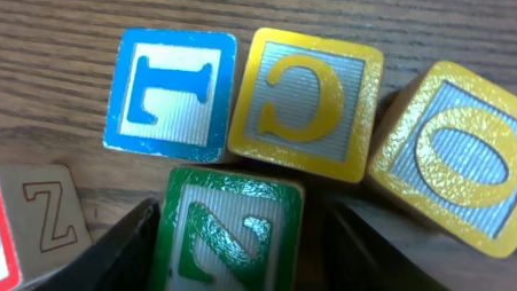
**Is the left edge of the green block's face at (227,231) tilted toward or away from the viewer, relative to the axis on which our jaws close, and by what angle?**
8 deg away from the viewer

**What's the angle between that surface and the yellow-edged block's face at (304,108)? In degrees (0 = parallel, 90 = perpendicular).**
3 deg

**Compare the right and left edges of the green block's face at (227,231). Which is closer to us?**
The right edge

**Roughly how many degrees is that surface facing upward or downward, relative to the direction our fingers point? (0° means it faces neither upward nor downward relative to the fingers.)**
39 deg upward

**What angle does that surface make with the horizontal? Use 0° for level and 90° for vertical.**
3 deg

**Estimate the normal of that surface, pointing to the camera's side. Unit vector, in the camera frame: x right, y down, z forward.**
x=-0.09, y=-0.08, z=-0.99

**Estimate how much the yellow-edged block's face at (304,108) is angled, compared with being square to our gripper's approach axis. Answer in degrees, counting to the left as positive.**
13

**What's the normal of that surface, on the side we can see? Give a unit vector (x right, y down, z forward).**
x=-0.13, y=-0.05, z=-0.99

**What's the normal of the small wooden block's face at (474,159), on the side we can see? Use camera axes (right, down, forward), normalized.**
x=-0.15, y=-0.04, z=-0.99

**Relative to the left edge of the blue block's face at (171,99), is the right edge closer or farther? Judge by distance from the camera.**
Closer

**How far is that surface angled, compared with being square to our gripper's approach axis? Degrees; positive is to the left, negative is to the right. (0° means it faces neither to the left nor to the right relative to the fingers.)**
13

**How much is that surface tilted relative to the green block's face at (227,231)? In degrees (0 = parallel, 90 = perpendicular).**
3 deg

